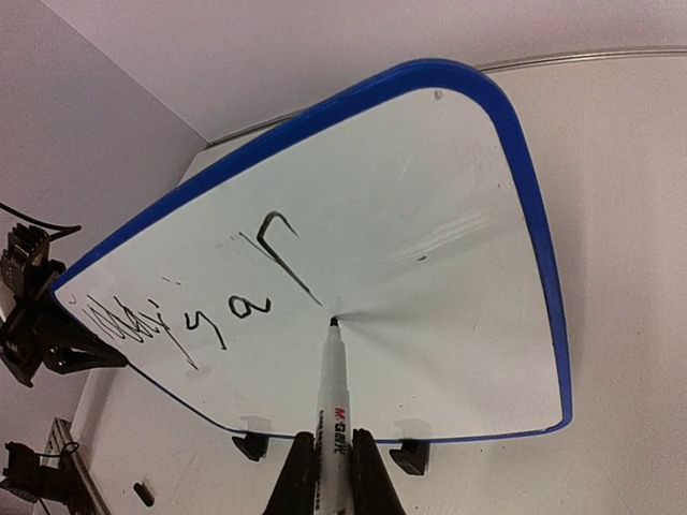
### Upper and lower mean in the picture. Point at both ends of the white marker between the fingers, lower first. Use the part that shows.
column 332, row 514 and column 336, row 318

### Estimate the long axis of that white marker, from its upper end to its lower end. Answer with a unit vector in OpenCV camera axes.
x=0.01, y=0.36, z=-0.93

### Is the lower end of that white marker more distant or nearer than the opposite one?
nearer

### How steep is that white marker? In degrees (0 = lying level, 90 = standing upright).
28 degrees

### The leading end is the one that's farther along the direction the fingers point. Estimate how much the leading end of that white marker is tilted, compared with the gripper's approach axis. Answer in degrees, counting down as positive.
5

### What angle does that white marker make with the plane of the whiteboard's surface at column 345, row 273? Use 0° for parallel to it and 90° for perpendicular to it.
63 degrees

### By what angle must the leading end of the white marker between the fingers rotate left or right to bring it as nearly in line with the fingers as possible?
turn it 1 degree left

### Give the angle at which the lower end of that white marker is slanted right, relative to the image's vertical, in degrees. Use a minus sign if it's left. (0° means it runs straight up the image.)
-1

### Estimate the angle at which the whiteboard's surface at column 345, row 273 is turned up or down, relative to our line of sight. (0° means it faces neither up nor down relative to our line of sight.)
48 degrees down

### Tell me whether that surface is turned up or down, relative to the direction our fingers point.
down

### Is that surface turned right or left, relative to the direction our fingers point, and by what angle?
14 degrees left

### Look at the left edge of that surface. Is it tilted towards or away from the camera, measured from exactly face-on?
away

